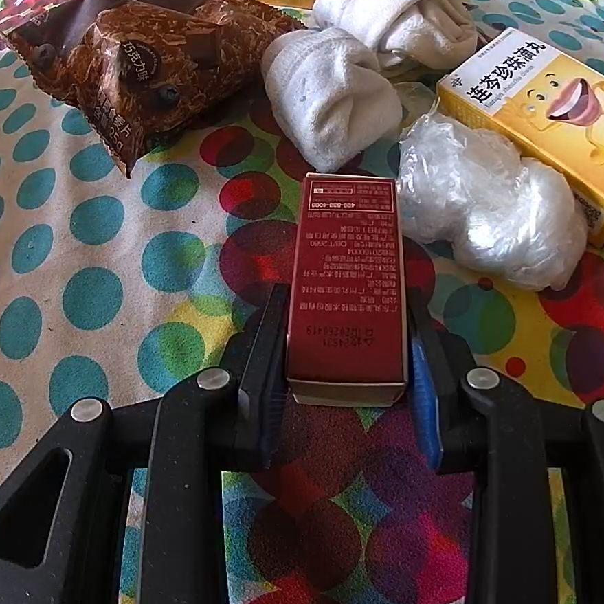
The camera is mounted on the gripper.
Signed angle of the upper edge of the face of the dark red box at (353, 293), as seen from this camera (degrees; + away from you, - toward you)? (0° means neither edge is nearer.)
25
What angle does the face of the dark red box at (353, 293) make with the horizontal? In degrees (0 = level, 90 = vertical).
2°.
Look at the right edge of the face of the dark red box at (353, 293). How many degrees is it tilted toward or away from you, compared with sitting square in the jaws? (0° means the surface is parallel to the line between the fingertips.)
Toward by 1°.
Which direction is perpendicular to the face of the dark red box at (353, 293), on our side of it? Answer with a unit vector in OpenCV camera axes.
(-0.10, -0.41, -0.91)
